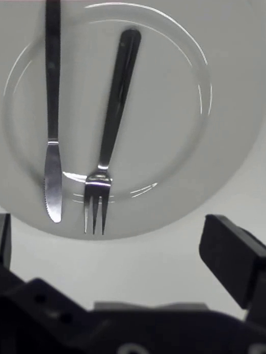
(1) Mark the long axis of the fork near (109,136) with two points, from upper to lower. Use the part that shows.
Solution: (133,28) and (87,233)
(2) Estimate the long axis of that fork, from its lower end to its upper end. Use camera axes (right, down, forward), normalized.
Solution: x=0.23, y=-0.87, z=-0.44
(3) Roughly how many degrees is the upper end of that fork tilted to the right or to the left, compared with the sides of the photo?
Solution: 13 degrees right
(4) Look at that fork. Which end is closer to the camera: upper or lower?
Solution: upper
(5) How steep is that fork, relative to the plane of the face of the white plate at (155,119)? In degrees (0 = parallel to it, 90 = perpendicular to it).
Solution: 0 degrees
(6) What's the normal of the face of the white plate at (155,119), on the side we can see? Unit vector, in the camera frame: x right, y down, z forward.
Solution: x=0.19, y=0.49, z=-0.85
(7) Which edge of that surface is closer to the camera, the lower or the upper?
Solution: upper
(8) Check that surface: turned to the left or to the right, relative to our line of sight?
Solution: right
